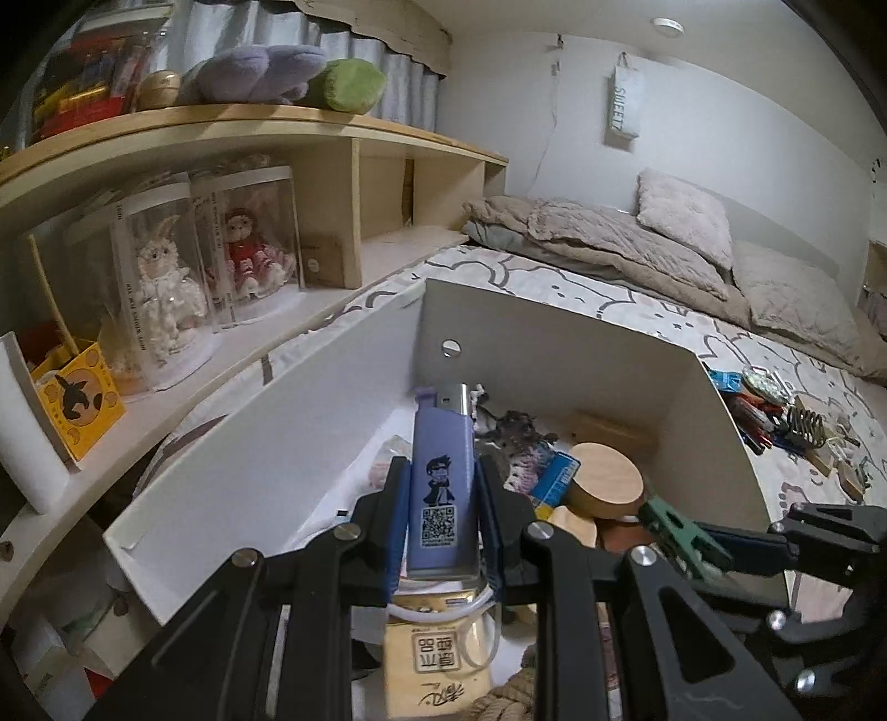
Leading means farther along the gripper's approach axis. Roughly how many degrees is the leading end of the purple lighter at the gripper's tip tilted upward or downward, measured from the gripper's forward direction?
up by 28°
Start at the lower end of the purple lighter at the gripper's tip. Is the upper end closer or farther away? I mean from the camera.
farther away
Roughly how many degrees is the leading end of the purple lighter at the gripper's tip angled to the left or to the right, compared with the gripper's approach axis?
0°
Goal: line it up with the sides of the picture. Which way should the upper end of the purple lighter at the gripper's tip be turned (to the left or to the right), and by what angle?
turn it right by 1°
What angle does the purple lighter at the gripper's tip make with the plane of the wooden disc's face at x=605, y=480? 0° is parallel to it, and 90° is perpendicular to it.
11°
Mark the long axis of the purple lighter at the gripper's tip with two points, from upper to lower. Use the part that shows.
x=442, y=383 and x=444, y=579
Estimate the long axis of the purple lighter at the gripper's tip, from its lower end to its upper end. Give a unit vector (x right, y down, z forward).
x=-0.01, y=-0.65, z=0.76
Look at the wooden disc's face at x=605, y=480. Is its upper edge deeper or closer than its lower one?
deeper
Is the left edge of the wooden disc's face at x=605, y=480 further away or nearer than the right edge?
nearer
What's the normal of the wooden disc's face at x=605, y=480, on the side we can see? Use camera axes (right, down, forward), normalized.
x=0.16, y=-0.86, z=-0.48
